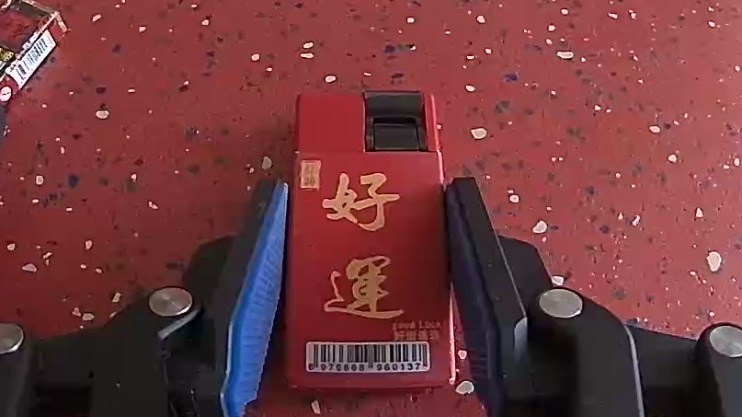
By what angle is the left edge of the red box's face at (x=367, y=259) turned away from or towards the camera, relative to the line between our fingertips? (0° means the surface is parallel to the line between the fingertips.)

0°

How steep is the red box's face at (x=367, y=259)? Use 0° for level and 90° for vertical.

1°

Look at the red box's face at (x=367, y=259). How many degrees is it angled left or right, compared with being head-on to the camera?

1° right

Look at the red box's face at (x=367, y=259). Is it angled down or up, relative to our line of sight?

up

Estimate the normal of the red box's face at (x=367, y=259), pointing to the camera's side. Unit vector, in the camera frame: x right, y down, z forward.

[0.02, -0.37, -0.93]

